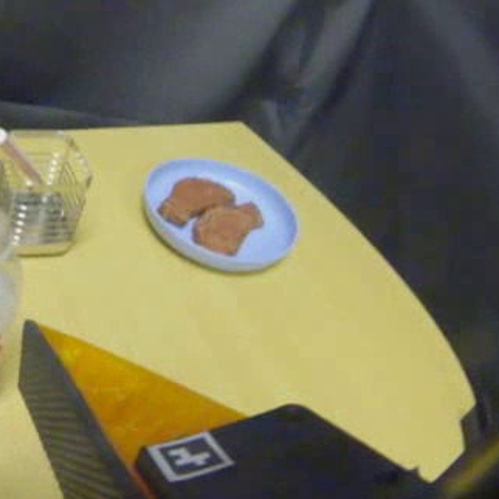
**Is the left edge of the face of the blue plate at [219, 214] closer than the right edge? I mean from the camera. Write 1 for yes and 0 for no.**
1

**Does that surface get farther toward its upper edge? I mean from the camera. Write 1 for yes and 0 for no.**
1

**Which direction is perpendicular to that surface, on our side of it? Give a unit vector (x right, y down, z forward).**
[0.45, -0.66, -0.60]

